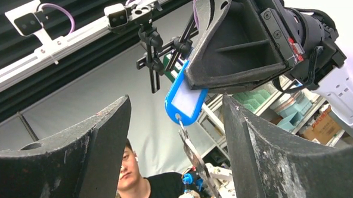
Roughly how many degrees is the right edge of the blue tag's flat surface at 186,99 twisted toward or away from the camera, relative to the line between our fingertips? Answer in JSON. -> {"direction": "away", "degrees": 33}
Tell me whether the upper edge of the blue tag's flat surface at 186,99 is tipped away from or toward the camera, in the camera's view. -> away
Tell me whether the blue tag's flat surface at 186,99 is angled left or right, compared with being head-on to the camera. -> right
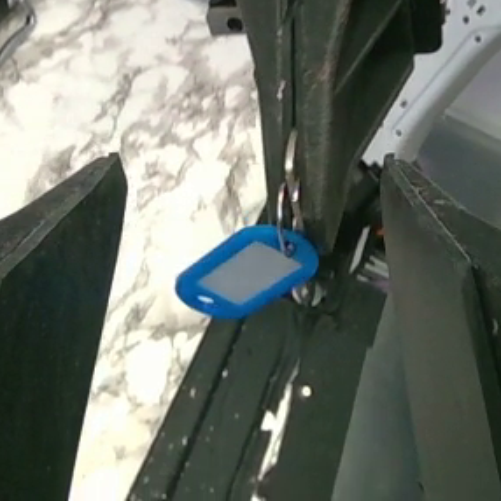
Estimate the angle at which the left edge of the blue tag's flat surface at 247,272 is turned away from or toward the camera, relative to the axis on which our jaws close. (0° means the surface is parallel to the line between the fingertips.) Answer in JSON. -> {"direction": "away", "degrees": 14}
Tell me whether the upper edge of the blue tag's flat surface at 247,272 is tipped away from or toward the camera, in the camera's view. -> toward
